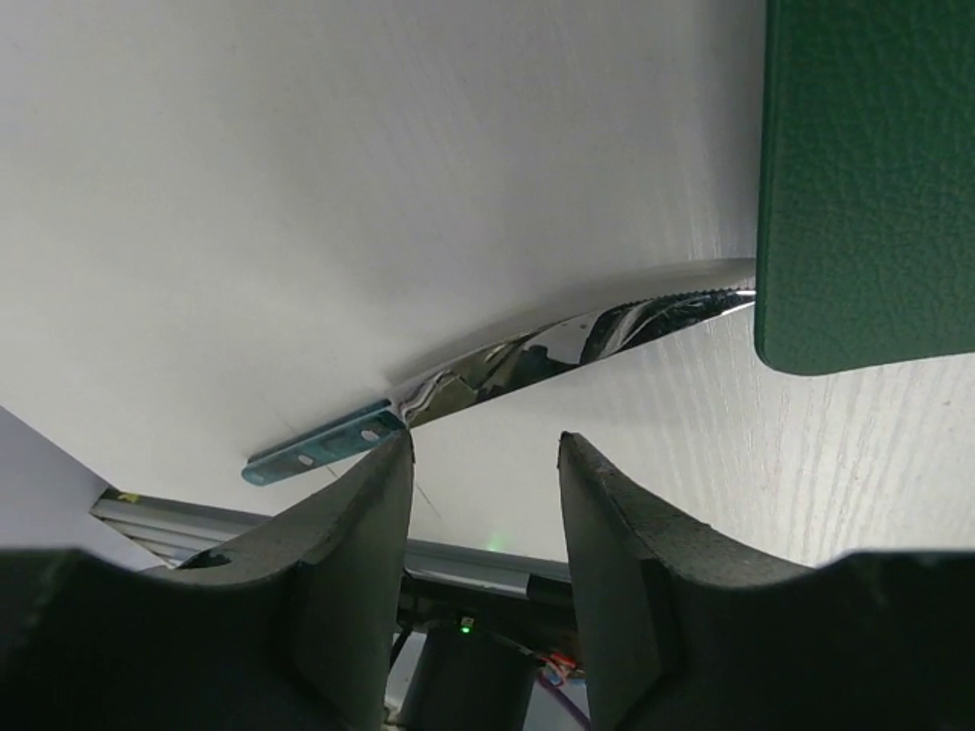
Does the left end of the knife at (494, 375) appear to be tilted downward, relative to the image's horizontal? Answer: yes
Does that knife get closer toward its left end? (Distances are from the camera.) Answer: no
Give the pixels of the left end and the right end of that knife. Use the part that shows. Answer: (243, 477) and (746, 273)
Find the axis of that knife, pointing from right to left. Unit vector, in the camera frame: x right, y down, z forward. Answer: x=-0.68, y=0.29, z=0.67
